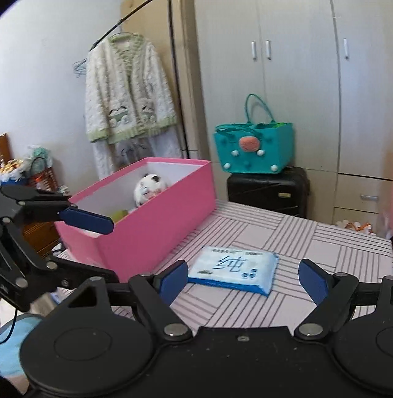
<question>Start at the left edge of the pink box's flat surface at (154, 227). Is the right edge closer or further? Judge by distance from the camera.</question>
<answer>further</answer>
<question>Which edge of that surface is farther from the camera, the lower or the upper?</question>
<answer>lower</answer>
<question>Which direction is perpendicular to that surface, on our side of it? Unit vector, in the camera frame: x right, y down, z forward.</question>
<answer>(0.81, 0.14, -0.57)</answer>
